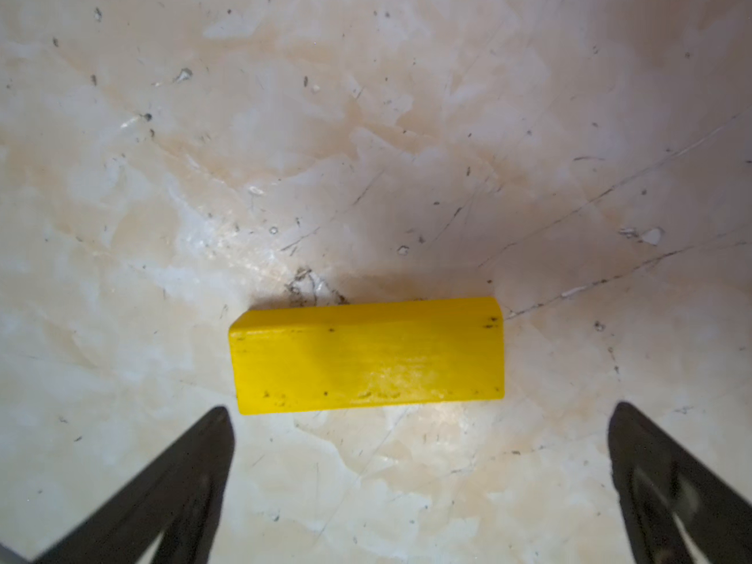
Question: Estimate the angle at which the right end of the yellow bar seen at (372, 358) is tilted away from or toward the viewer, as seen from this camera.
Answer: toward the viewer by 8°

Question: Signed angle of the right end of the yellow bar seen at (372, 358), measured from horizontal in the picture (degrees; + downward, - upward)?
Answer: -4

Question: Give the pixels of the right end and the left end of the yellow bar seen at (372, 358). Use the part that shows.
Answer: (506, 348) and (226, 368)

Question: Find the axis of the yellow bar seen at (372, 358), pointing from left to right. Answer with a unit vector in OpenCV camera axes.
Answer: [0.99, -0.06, -0.11]

